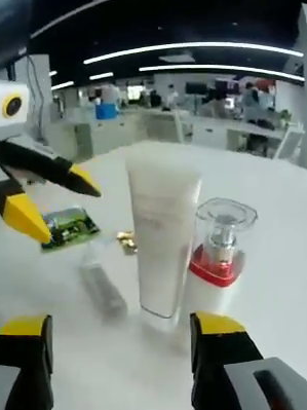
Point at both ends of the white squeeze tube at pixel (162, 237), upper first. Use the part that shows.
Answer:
(162, 157) and (157, 317)
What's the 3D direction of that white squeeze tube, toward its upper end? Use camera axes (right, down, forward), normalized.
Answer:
(0.00, -0.93, -0.37)
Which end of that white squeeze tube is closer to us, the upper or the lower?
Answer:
The upper end.
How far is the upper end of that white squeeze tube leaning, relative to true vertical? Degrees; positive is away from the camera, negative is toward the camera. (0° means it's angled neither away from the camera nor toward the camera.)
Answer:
5
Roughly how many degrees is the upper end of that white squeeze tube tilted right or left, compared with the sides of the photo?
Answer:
2° right.
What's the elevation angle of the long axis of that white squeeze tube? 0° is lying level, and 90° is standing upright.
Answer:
85°.
